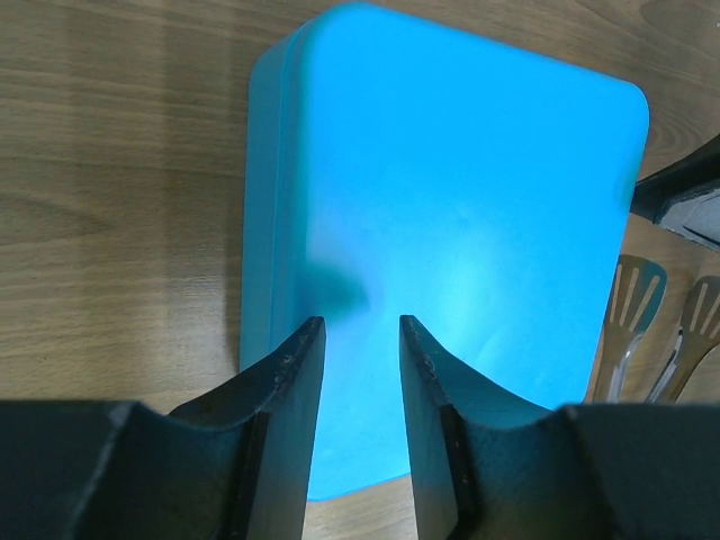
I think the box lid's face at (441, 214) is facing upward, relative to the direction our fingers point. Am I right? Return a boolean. True
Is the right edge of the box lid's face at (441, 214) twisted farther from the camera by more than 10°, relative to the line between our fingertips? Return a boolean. True
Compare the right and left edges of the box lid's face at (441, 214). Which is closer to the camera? The left edge
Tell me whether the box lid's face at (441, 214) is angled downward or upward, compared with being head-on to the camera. Down
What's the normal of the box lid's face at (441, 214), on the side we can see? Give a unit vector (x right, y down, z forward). x=0.47, y=0.23, z=-0.86
